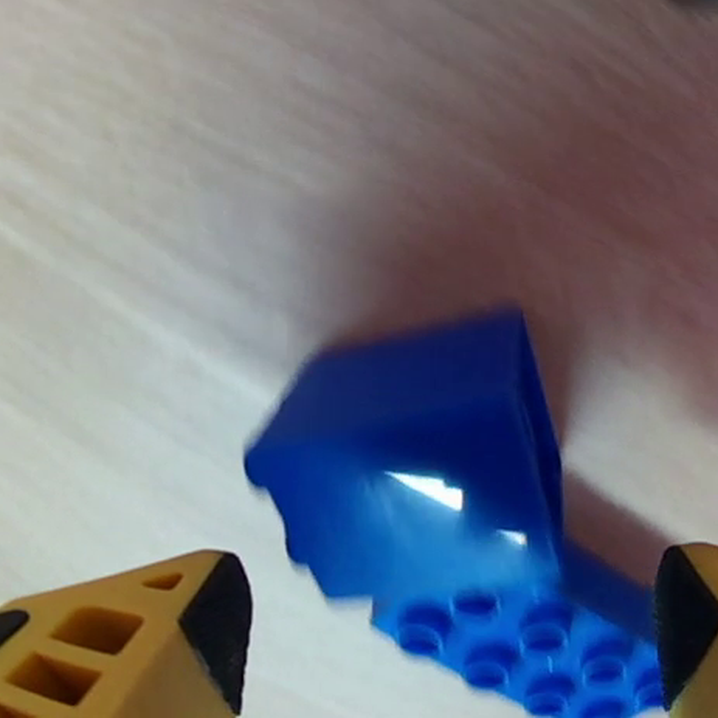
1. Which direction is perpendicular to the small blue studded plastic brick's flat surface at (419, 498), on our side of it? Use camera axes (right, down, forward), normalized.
(-0.25, 0.40, -0.88)
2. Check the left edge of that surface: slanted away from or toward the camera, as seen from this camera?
Away from the camera.
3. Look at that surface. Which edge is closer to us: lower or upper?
The upper edge.
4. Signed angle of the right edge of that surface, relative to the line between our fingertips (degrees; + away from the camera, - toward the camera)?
-7
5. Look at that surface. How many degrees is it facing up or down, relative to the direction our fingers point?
Up by 12°.
